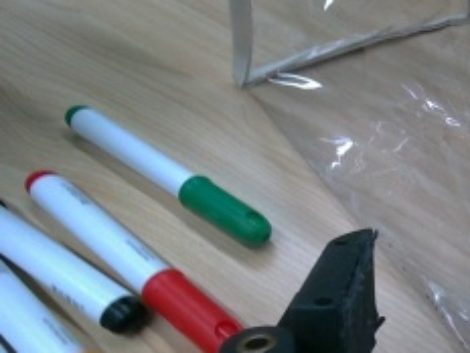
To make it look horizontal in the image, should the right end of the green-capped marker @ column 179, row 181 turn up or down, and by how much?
Turn it 33 degrees up.
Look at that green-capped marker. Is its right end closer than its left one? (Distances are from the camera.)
Yes.
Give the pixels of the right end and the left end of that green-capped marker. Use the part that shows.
column 267, row 239 and column 70, row 109
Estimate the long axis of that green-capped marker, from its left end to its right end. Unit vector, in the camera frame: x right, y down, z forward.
(0.66, 0.43, -0.62)
